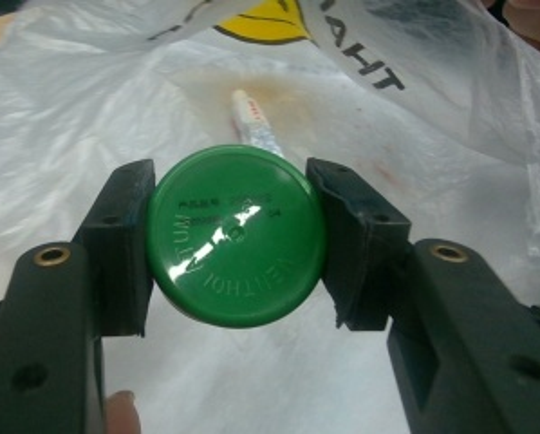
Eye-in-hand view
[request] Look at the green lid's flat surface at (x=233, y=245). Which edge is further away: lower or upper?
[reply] the upper edge
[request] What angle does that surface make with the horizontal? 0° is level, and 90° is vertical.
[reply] 24 degrees
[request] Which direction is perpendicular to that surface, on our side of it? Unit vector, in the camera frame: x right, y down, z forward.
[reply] x=0.18, y=-0.28, z=-0.94
